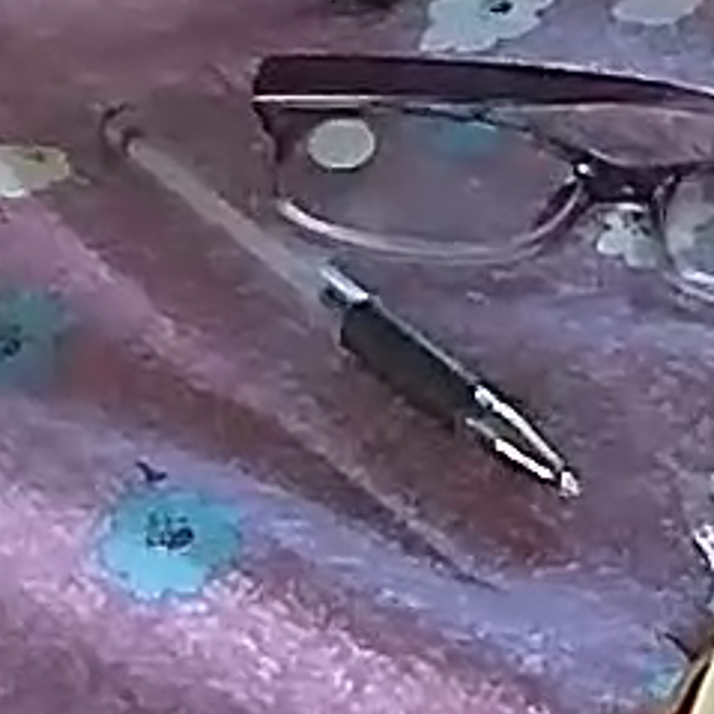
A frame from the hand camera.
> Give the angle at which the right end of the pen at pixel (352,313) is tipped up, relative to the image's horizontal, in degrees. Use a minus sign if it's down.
-38
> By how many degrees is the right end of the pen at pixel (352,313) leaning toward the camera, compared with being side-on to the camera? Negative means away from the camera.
44
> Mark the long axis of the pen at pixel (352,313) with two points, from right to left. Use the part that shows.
(579,493) and (126,135)
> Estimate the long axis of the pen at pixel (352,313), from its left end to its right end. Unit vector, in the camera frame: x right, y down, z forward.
x=0.58, y=0.47, z=-0.66
